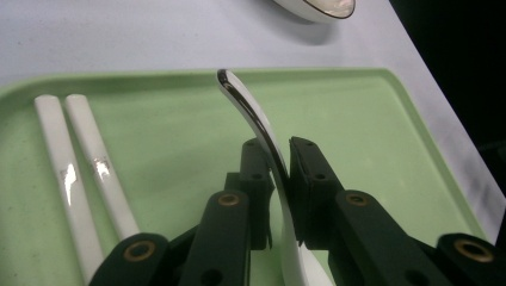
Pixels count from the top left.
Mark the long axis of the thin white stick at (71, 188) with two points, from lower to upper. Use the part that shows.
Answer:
(97, 279) and (45, 95)
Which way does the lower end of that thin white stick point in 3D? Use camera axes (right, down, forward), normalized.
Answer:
(0.34, 0.94, -0.10)
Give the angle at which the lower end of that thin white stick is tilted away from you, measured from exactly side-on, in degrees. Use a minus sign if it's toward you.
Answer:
-9
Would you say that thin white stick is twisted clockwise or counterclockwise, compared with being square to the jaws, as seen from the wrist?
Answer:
Counterclockwise.
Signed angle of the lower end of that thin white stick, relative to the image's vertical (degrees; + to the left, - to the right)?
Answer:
-16
